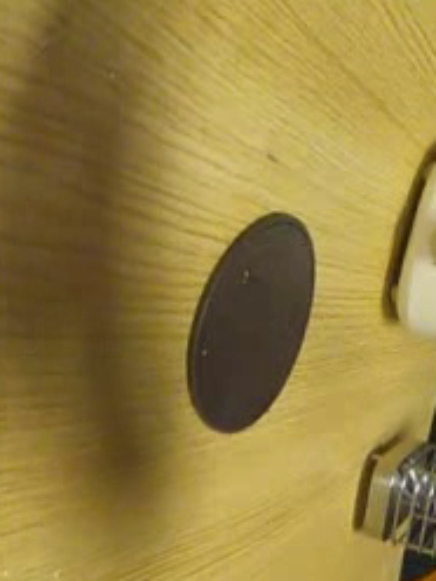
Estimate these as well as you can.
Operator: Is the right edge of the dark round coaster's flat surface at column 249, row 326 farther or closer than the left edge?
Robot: Farther
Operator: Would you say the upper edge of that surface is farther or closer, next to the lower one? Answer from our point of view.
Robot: Closer
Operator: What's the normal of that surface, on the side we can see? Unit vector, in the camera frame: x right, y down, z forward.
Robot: [0.81, 0.30, -0.50]
